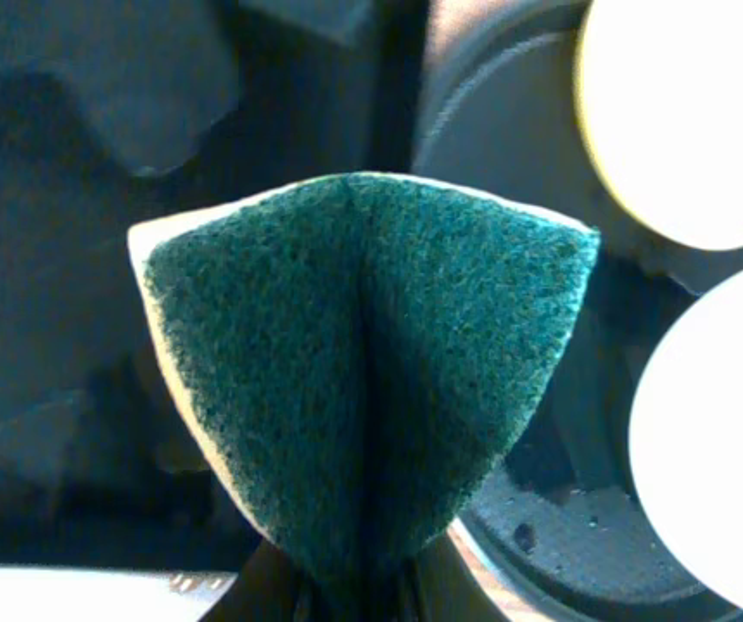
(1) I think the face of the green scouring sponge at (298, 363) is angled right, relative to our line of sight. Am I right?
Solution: yes
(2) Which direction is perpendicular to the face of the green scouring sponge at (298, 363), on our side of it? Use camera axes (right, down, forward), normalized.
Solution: [0.50, -0.10, -0.86]
